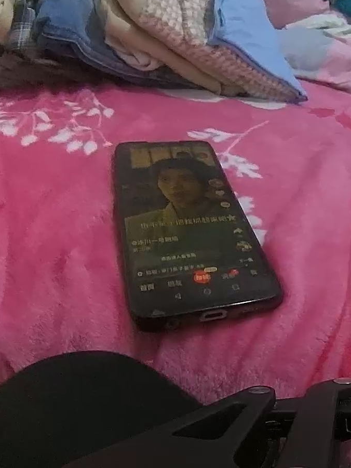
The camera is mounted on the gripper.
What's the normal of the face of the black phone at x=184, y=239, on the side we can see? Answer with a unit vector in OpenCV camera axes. (0.06, -0.78, -0.62)
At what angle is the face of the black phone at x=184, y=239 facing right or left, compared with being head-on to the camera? 7° right
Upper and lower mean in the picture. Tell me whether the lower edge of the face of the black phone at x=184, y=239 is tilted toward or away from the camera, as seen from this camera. toward
